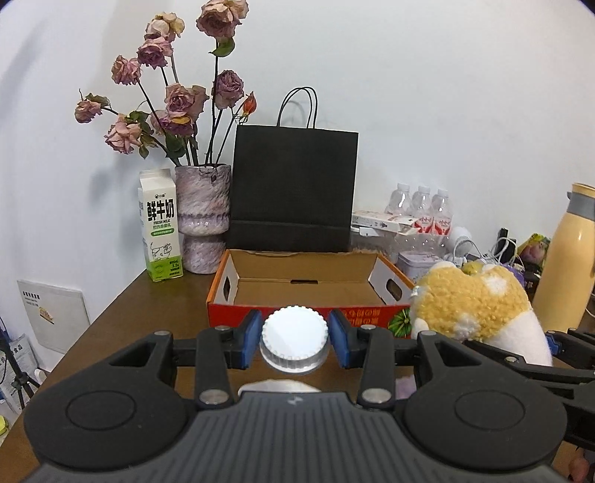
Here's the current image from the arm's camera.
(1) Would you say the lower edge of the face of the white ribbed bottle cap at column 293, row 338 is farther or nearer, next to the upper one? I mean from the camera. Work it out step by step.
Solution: Normal (right, down, forward): x=-0.01, y=-0.78, z=-0.63
Result: Nearer.
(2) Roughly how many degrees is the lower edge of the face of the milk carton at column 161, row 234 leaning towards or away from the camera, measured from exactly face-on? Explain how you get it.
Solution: Normal (right, down, forward): x=0.64, y=0.24, z=-0.73
Result: 13° away from the camera.
